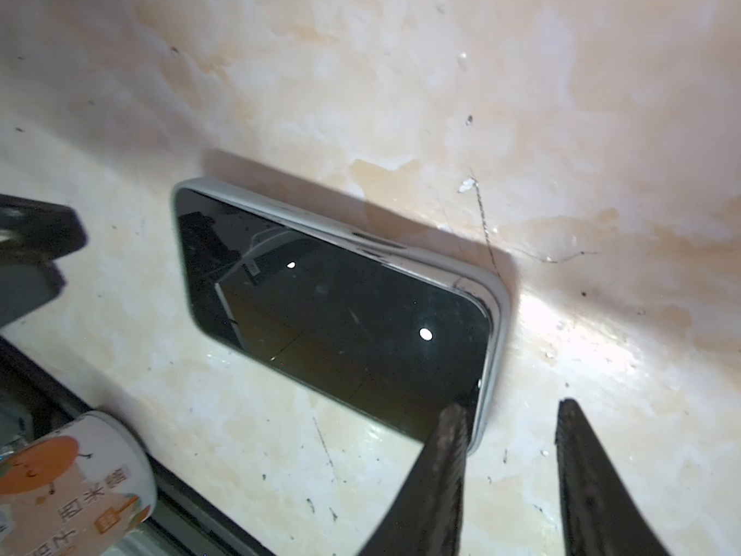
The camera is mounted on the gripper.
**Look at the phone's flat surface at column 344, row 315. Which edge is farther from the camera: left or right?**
The left edge

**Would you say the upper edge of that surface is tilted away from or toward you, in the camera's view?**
Toward me

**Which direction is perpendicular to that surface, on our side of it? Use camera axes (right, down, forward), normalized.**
[-0.59, 0.38, -0.72]

